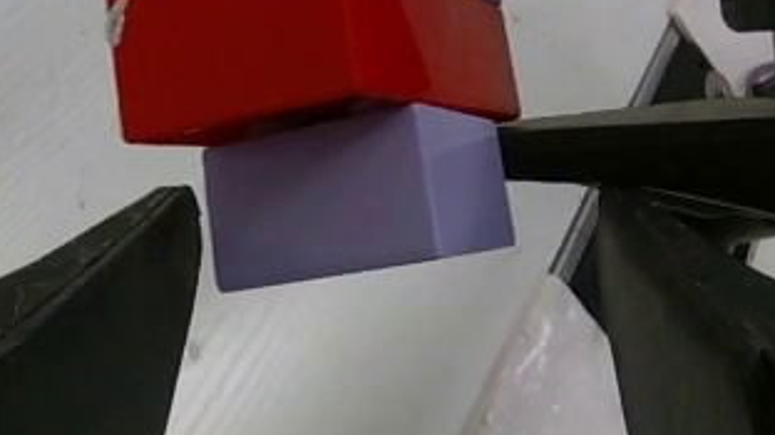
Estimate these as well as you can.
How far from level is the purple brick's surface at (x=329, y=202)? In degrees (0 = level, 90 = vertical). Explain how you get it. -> Normal (right, down, forward): [-0.38, 0.09, -0.92]
Up: [0.64, -0.17, -0.75]
Result: 64°
